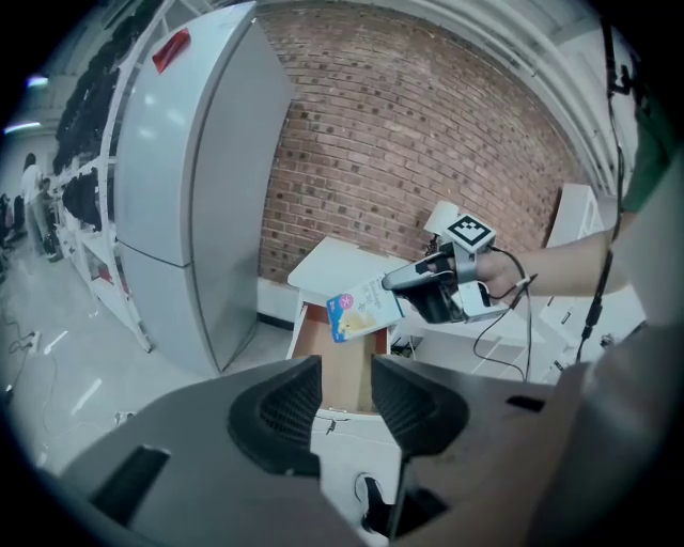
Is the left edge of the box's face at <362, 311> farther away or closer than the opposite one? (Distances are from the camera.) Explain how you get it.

Normal (right, down, forward): x=-0.51, y=-0.27, z=-0.81
Result: Farther away.

